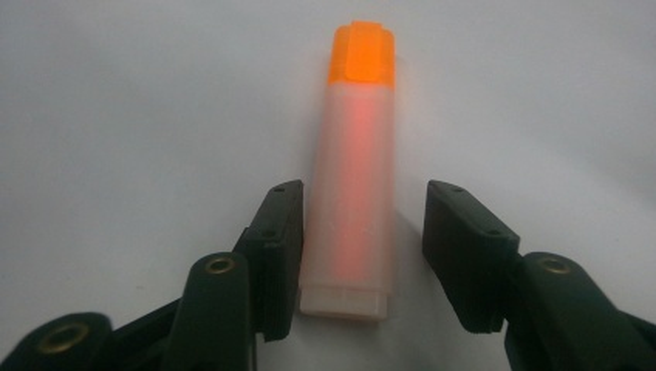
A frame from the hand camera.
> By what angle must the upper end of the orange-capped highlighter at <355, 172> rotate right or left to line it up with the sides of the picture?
turn it 5° left
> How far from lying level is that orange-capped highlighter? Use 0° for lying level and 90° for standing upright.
2°
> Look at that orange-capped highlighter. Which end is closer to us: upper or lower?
the lower end
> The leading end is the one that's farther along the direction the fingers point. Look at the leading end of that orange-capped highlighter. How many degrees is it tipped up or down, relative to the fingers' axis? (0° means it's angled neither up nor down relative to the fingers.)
44° up
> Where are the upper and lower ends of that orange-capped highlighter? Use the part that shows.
<368, 22> and <341, 317>
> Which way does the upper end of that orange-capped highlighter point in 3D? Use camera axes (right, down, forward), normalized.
(0.12, -0.88, 0.46)
